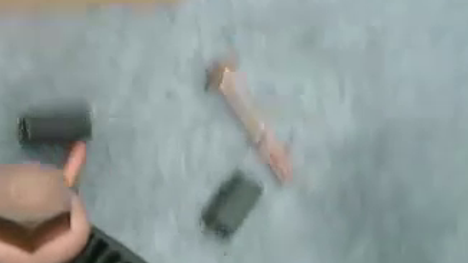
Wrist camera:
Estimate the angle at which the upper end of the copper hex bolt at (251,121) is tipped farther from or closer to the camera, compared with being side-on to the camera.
8 degrees closer
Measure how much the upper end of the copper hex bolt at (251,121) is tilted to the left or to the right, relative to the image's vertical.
35 degrees left
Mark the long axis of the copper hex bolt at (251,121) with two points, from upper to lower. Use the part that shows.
(212,65) and (291,179)
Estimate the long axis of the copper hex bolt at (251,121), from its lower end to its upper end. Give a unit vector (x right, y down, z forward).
x=-0.55, y=-0.83, z=-0.13
